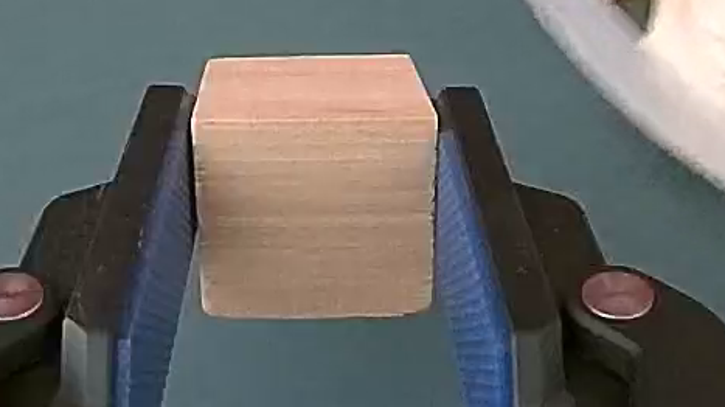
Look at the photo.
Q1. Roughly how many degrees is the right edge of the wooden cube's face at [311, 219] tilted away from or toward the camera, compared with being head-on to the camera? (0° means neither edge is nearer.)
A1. Away by 1 degree.

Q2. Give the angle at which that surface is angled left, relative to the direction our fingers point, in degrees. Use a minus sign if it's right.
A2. -1

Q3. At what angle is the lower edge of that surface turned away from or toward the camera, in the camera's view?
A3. Away by 38 degrees.

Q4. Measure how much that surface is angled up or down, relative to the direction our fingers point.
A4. Down by 1 degree.

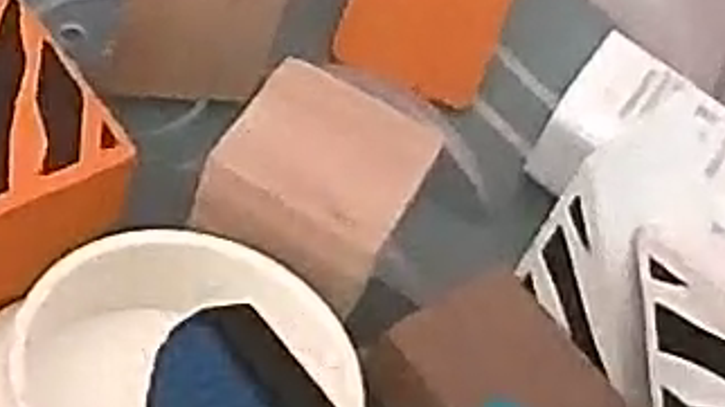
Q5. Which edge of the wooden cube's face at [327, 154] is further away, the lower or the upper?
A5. Upper.

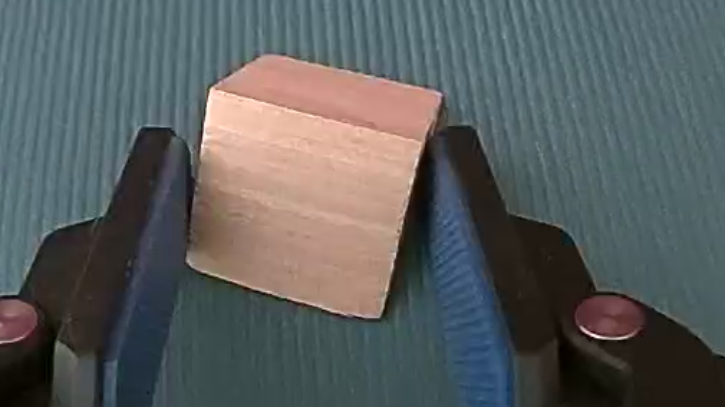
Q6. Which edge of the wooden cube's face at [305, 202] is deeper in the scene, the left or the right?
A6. Left.

